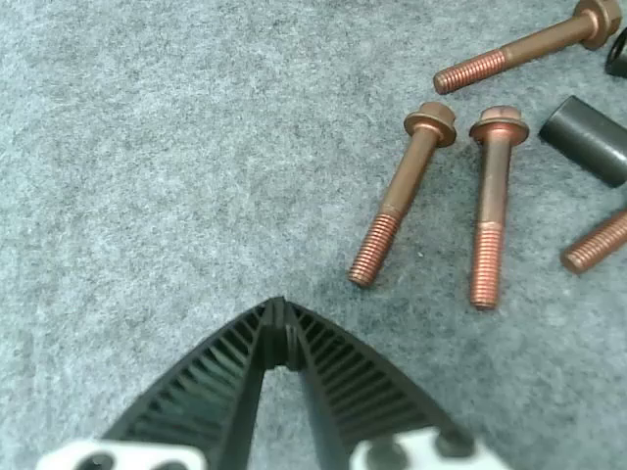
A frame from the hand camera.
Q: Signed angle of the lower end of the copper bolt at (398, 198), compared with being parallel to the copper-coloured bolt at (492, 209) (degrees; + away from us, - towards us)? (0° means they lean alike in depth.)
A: -2
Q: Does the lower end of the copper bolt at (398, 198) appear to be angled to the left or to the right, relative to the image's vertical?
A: to the left
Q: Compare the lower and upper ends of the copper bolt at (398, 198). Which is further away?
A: the upper end
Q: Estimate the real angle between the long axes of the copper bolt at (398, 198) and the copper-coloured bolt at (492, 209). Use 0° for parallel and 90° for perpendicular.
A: 16°
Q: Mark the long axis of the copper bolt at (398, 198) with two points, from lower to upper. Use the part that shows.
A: (356, 284) and (443, 105)
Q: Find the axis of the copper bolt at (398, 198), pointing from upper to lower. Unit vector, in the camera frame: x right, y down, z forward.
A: (-0.45, 0.86, -0.23)
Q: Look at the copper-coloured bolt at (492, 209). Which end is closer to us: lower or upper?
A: the lower end
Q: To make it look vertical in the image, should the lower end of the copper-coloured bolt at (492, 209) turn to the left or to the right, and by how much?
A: turn it to the right by 5°
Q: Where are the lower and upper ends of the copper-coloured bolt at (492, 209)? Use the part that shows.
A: (483, 309) and (502, 106)
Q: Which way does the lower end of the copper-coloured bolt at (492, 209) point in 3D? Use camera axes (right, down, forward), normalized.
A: (-0.19, 0.95, -0.25)
